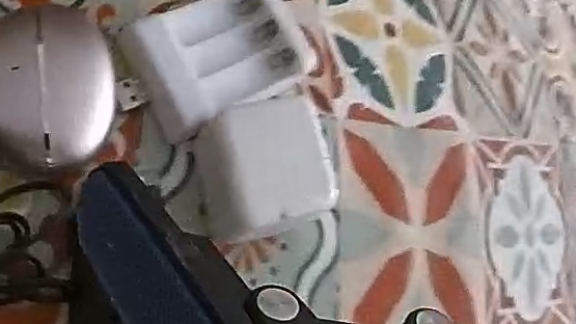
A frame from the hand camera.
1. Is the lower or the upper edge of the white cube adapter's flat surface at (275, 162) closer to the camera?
Lower
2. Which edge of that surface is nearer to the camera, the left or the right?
Left
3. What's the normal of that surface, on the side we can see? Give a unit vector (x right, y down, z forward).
[0.48, -0.35, -0.81]
